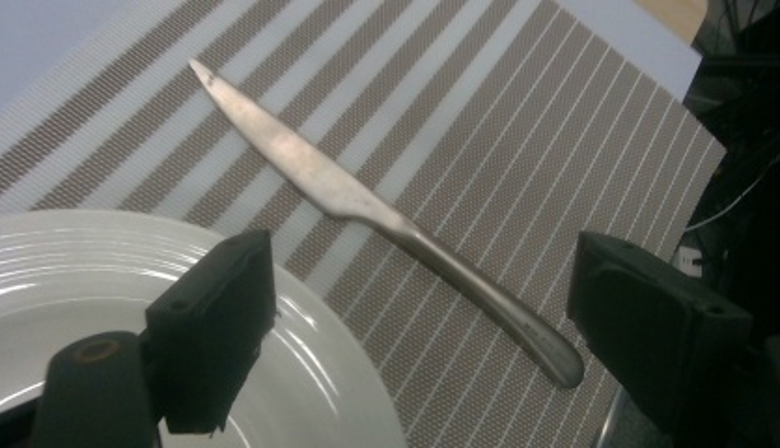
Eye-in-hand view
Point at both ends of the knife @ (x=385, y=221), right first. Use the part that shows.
(x=588, y=371) and (x=181, y=71)
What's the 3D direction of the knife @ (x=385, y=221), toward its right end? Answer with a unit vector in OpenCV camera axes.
(0.80, 0.59, 0.05)
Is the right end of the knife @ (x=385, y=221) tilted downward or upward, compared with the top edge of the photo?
Down
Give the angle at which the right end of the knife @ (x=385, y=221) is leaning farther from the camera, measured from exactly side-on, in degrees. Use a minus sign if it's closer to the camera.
3
